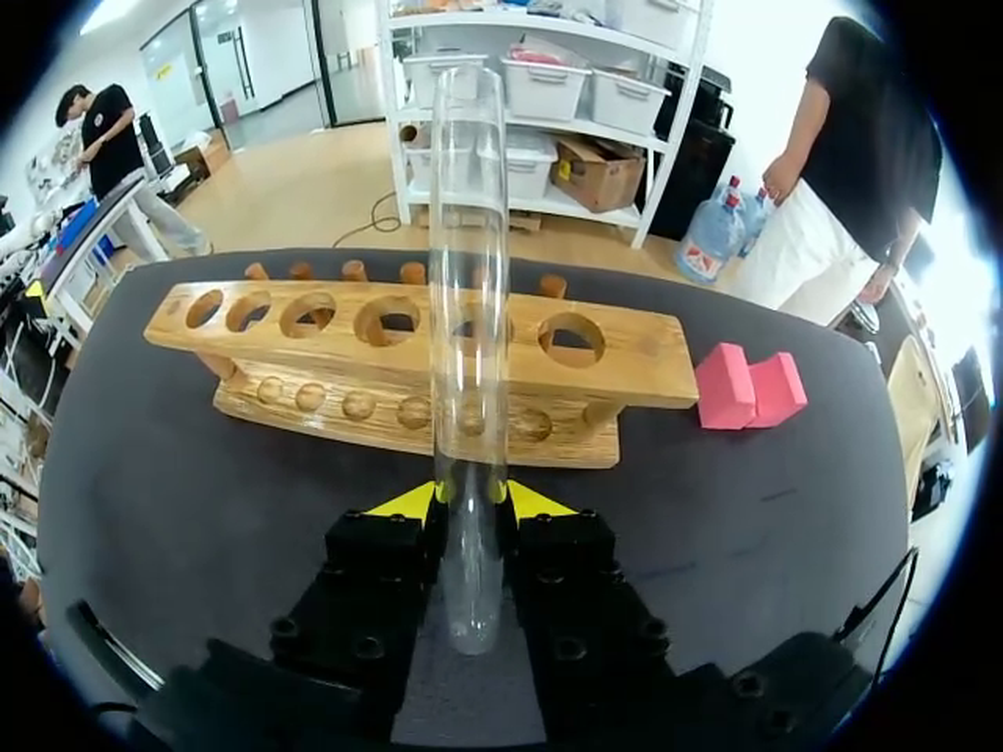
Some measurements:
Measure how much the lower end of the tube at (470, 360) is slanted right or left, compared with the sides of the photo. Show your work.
Ends: lower (474, 654); upper (473, 68)
Result: 0 degrees
